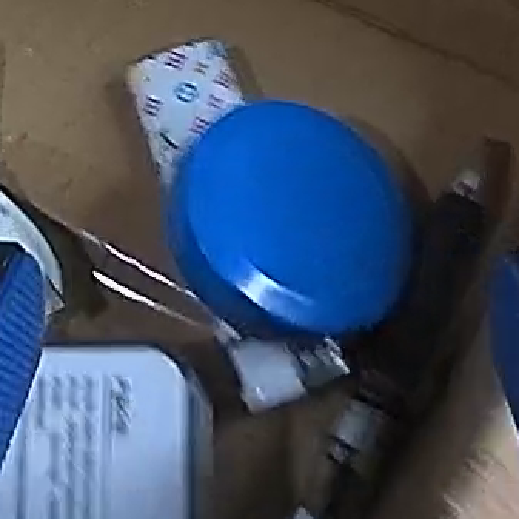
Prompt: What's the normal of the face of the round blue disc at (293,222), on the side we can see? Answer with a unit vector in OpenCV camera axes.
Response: x=0.34, y=-0.39, z=-0.85

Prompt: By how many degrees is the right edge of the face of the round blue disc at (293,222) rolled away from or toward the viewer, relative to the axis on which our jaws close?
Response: 20° away from the viewer

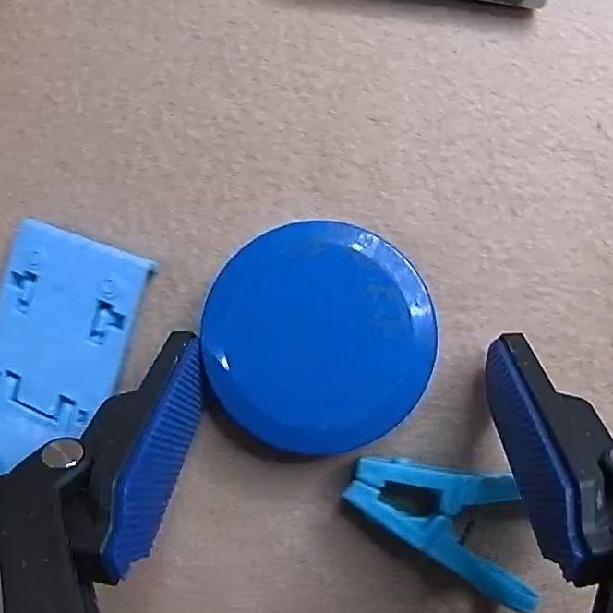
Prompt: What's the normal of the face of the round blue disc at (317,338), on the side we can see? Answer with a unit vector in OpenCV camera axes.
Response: x=-0.07, y=-0.07, z=-1.00

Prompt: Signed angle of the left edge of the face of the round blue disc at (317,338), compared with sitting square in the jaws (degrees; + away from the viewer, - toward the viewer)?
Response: 0

